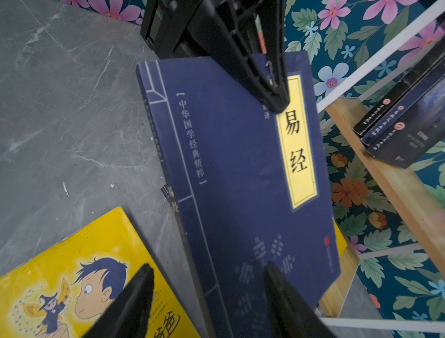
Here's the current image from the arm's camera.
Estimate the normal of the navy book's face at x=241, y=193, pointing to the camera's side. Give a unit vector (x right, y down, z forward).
(0.58, -0.06, -0.82)

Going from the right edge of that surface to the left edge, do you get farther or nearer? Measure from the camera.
Nearer

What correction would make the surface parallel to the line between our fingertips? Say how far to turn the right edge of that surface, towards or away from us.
Turn it 30° towards us

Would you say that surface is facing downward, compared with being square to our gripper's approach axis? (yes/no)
No

